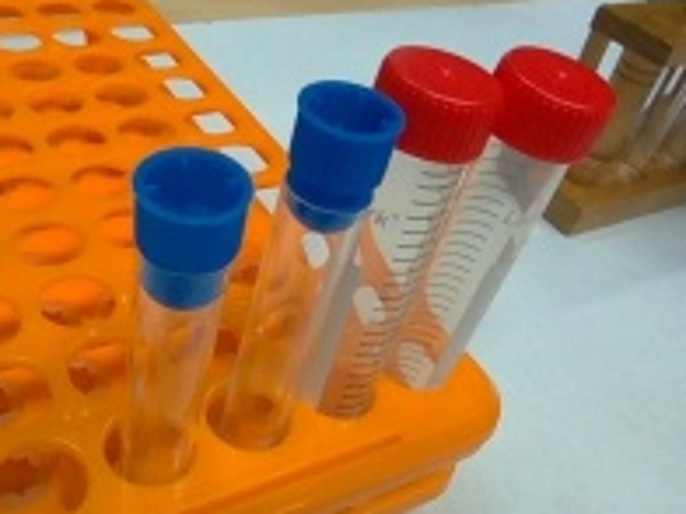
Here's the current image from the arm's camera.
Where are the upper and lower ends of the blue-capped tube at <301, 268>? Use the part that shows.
<355, 84> and <248, 449>
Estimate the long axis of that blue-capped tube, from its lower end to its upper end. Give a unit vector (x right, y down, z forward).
(0.24, -0.72, -0.64)
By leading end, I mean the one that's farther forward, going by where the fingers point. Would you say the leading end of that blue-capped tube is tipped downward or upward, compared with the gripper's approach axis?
down
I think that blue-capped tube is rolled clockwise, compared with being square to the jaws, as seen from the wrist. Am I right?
yes
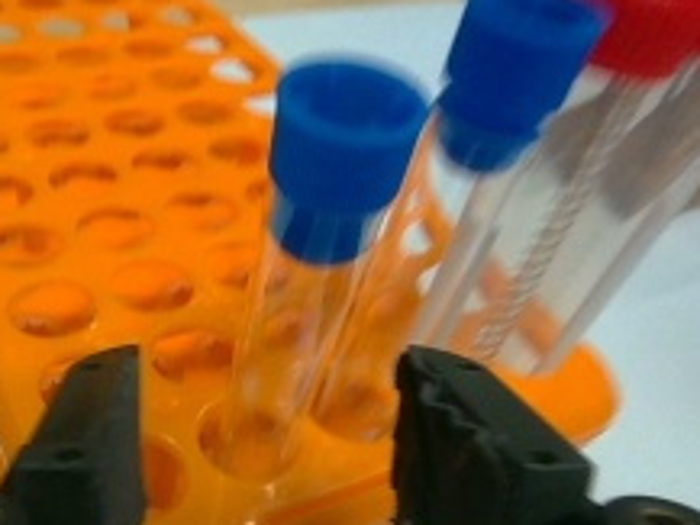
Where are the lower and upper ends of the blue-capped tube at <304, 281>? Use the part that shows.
<243, 477> and <371, 64>
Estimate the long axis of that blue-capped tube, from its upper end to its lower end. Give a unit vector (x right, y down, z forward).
(-0.25, 0.69, 0.68)
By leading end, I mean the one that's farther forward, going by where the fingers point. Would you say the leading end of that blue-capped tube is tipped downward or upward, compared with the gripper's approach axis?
down
